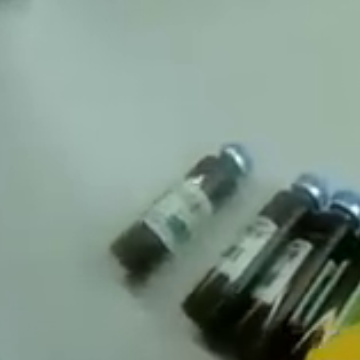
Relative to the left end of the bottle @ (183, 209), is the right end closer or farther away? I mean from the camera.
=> farther away
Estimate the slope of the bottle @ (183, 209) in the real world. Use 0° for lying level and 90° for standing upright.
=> 1 degree
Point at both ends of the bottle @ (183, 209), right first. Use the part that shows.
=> (244, 151) and (124, 268)
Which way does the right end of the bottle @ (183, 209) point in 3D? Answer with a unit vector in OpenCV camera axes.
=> (0.73, -0.64, 0.24)
